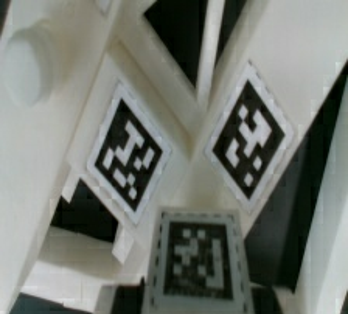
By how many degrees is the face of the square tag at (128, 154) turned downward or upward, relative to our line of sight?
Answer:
20 deg down
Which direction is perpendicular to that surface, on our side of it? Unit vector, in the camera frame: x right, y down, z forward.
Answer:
(-0.05, 0.34, -0.94)
